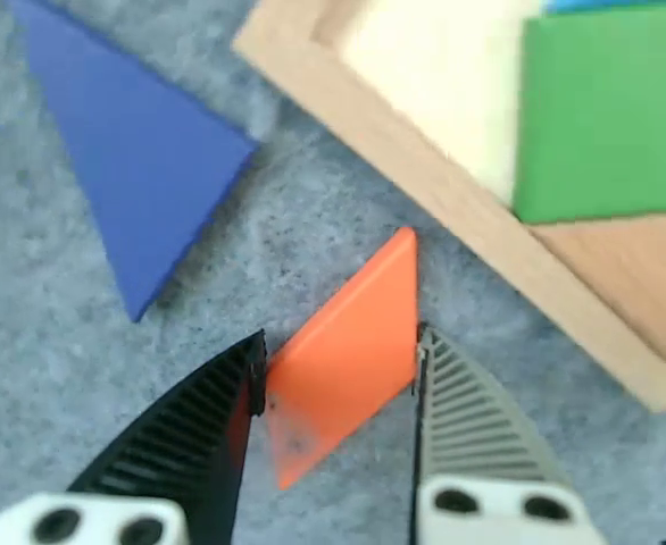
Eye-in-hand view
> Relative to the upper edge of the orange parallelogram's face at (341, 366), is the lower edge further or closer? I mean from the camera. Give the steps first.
Normal (right, down, forward): x=0.03, y=0.42, z=-0.91
Result: further
